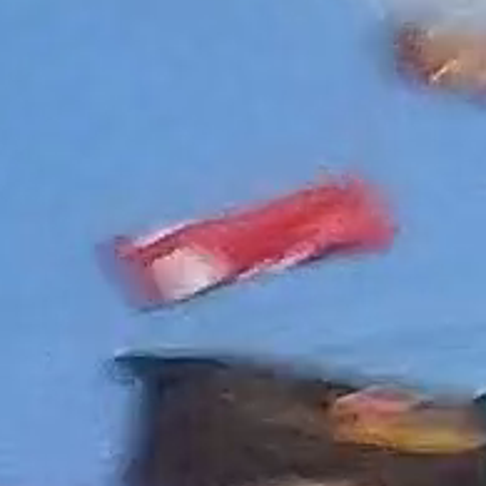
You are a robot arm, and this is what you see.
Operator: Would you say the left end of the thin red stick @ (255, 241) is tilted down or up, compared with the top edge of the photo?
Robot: down
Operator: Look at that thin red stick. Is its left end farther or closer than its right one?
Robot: closer
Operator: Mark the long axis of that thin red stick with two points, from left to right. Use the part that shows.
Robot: (119, 281) and (390, 203)
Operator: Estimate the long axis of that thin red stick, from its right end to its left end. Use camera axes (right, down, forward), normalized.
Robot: [-0.68, 0.21, -0.70]
